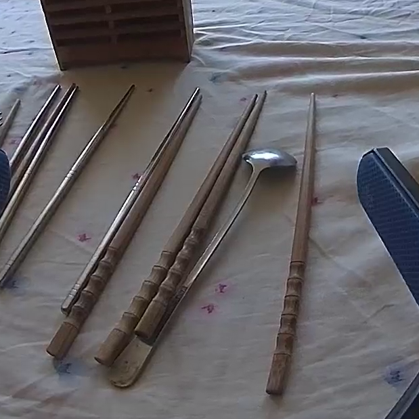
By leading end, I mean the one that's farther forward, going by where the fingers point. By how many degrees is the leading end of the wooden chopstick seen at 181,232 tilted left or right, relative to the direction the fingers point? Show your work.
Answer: Ends: upper 254,93; lower 101,363
Axis, lower to upper (right, down, forward): (0.34, -0.69, 0.64)
Fingers: (-0.06, -0.64, 0.77)
Result: 23° right.
